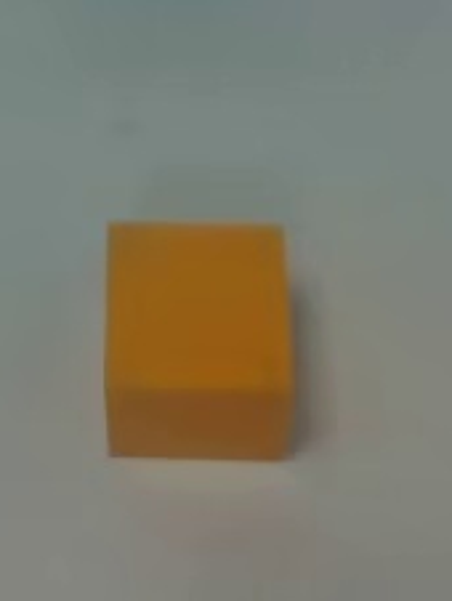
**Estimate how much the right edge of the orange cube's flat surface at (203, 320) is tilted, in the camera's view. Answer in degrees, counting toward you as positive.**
-2

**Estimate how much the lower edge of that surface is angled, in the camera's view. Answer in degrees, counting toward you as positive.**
26

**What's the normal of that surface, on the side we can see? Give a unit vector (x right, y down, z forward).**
(0.04, -0.45, -0.89)

